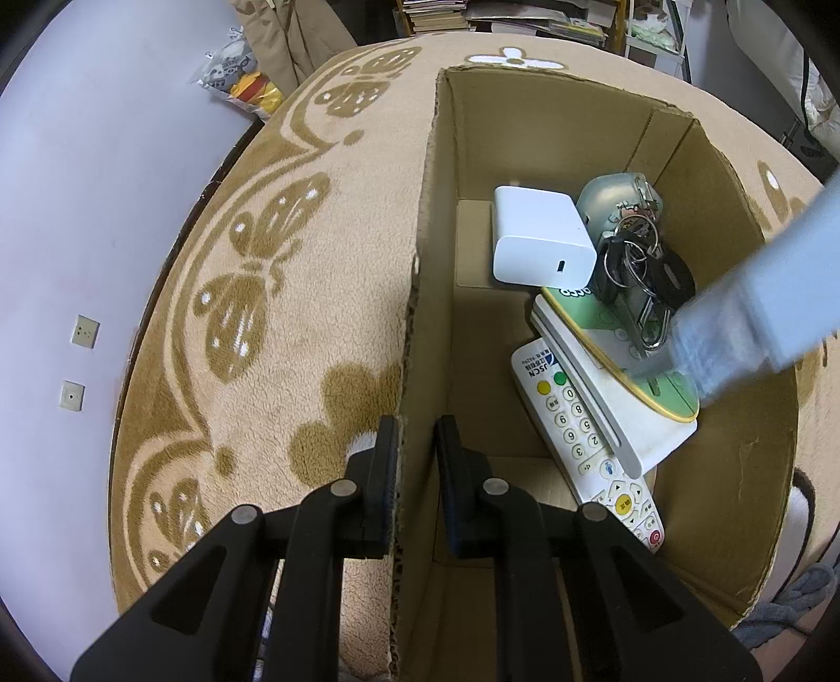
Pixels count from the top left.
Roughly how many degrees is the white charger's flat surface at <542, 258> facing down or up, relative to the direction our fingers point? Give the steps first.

Normal (right, down, forward): (-0.19, 0.75, -0.63)
Fingers: (-0.02, -0.26, 0.97)
Result: 35° down

